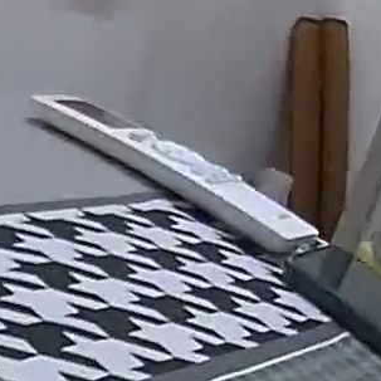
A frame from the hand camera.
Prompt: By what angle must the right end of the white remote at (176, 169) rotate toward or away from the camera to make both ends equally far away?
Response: turn it 28° away from the camera

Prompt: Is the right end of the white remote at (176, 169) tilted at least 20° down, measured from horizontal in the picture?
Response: yes

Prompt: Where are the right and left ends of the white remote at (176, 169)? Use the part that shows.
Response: (314, 253) and (32, 96)

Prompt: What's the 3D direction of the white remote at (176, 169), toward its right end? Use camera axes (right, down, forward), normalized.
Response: [0.79, 0.44, -0.43]

